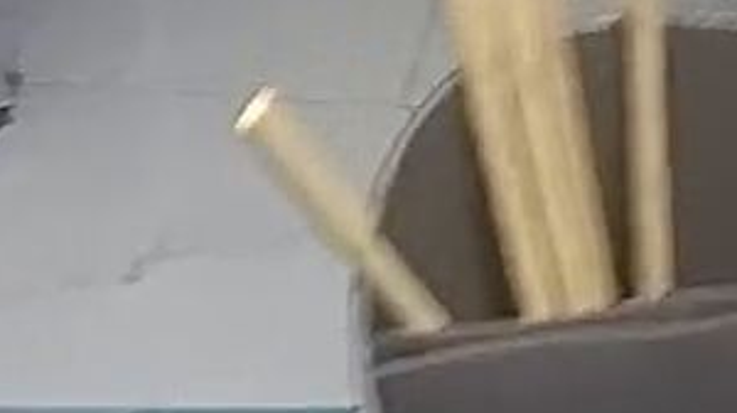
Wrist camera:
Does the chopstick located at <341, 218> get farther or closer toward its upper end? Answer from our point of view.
closer
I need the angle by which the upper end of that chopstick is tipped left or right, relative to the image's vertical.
left by 38 degrees
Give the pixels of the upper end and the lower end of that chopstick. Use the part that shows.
<248, 99> and <436, 336>
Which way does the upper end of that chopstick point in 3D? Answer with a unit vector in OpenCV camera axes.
x=-0.49, y=-0.62, z=-0.61
